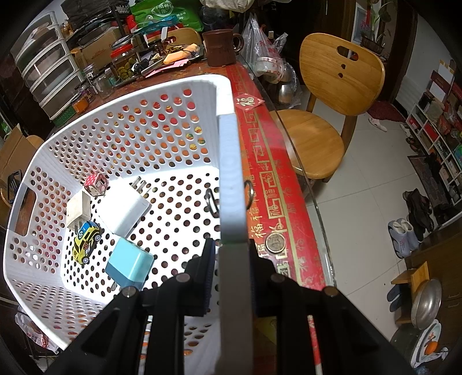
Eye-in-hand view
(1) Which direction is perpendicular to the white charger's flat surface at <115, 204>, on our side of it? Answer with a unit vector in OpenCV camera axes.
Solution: x=-0.17, y=-0.41, z=-0.90
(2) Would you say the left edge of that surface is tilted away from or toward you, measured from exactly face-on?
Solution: Away
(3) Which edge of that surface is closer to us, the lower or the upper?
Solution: Lower
